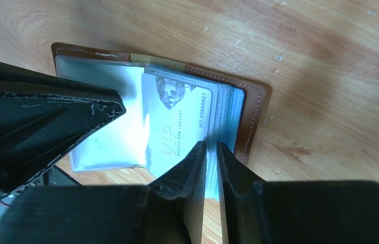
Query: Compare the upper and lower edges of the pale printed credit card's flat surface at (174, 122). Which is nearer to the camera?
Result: Upper.
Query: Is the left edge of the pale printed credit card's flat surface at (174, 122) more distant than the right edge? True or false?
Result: True.
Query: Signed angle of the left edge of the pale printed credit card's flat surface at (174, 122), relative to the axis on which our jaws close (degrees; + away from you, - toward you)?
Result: 22
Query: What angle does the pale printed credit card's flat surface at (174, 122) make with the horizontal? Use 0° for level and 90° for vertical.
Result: 3°.
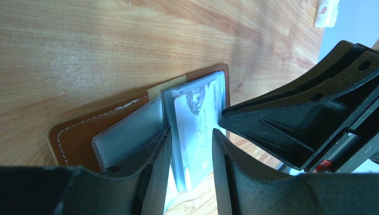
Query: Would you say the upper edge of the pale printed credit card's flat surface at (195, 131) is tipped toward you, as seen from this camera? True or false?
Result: True.
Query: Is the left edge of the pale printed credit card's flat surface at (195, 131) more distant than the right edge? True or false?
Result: False.
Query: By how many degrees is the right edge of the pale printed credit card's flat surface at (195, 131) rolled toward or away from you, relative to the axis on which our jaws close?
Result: Away by 48°.
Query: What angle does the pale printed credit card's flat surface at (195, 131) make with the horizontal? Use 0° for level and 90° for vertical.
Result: 2°.
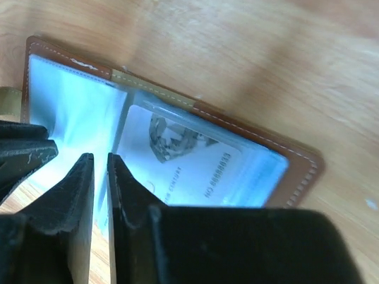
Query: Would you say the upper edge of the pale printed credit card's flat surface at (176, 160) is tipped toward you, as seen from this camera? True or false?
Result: True.
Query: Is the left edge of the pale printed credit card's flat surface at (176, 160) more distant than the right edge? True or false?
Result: True.
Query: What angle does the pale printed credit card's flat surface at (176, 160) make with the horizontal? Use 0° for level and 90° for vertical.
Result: 2°.
